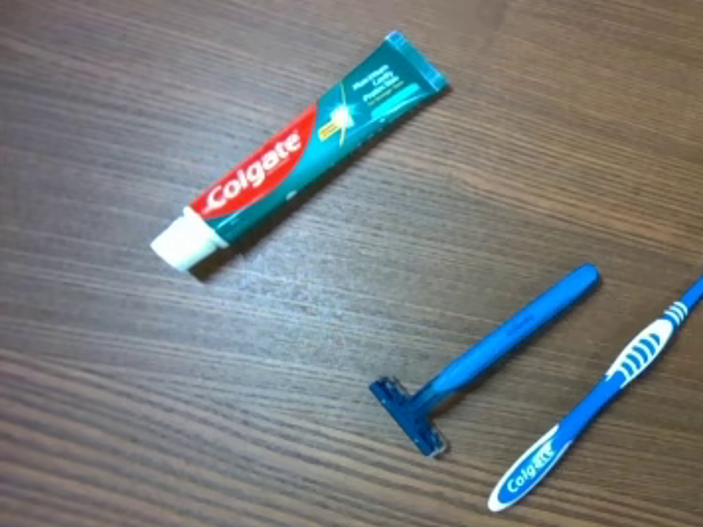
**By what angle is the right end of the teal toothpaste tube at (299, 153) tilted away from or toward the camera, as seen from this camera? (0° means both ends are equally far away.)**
7 deg away

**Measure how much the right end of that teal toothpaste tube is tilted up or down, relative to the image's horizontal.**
39 deg up

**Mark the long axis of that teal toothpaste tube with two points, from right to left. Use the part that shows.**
(425, 53) and (165, 260)

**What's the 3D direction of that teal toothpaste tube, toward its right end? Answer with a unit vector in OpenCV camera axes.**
x=0.73, y=-0.69, z=0.07

